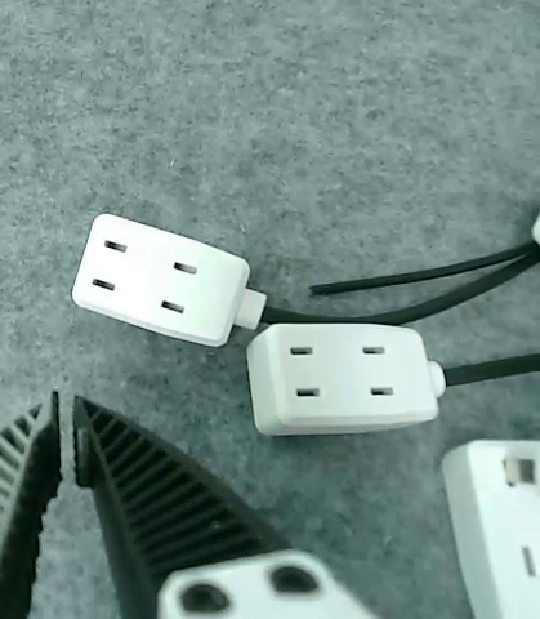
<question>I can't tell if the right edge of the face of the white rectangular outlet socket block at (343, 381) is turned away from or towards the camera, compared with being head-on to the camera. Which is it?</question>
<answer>away from the camera</answer>
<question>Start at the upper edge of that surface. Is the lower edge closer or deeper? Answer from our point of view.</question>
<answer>closer</answer>
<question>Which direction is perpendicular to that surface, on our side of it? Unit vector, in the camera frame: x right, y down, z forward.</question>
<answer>(0.35, -0.35, -0.87)</answer>
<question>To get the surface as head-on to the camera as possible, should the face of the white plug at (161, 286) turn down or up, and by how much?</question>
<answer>0°</answer>
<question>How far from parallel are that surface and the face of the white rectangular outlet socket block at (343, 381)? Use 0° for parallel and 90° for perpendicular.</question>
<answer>28°</answer>
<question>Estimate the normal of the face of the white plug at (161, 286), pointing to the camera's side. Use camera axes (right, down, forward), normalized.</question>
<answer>(0.09, 0.04, -1.00)</answer>
